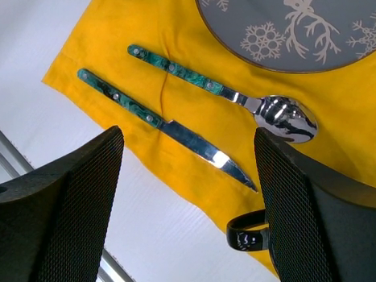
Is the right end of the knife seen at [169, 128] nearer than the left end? yes
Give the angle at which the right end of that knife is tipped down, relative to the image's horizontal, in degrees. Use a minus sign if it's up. 32
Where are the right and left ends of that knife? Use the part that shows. [260, 184] and [78, 71]
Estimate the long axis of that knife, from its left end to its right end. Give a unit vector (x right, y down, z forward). [0.84, 0.52, -0.15]
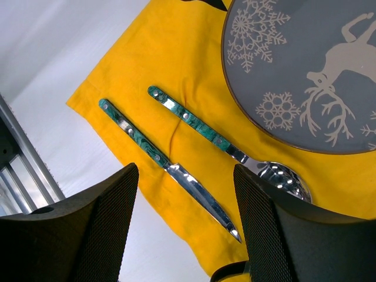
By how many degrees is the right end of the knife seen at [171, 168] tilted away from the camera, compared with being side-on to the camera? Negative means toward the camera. -8
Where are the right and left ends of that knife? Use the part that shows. [245, 237] and [99, 100]
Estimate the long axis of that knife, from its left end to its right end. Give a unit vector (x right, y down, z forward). [0.73, 0.66, -0.14]
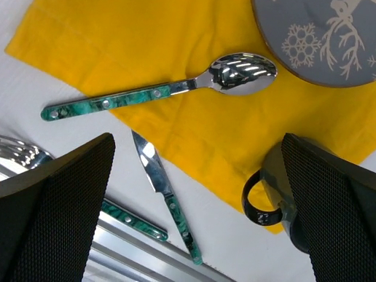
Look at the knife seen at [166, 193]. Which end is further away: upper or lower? lower
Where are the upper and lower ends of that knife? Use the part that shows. [136, 129] and [200, 264]
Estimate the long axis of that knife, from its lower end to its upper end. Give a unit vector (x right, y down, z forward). [-0.33, -0.82, -0.46]
